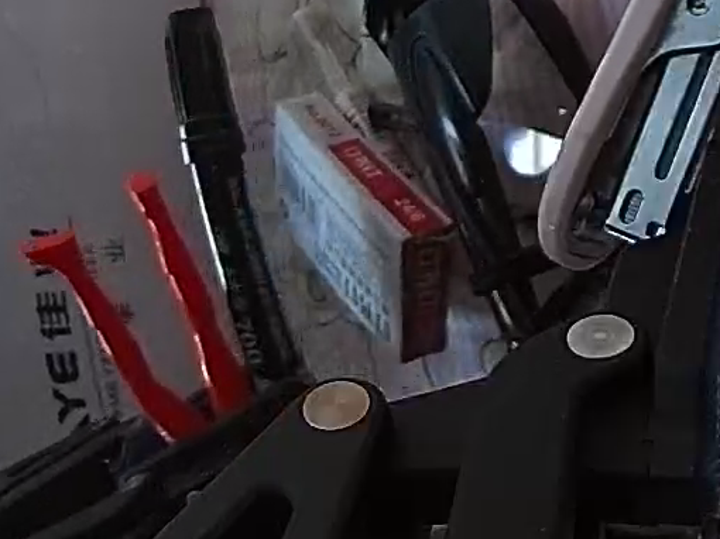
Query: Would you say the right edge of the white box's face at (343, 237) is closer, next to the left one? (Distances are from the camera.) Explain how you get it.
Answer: Normal (right, down, forward): x=-0.84, y=0.31, z=-0.45
Result: yep
